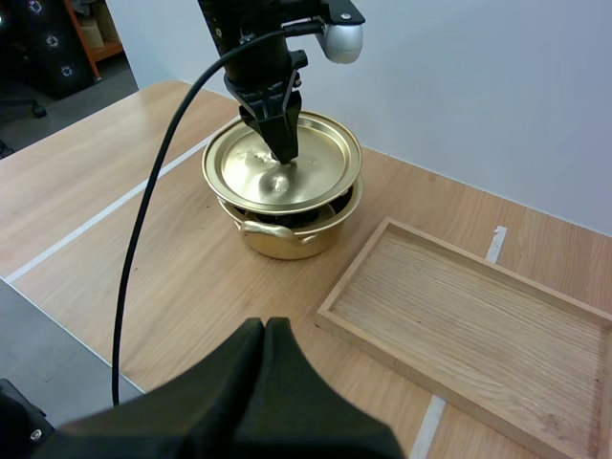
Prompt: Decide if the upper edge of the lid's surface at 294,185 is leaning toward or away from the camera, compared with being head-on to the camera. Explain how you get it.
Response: Normal (right, down, forward): (0.03, -0.65, -0.76)
Result: away

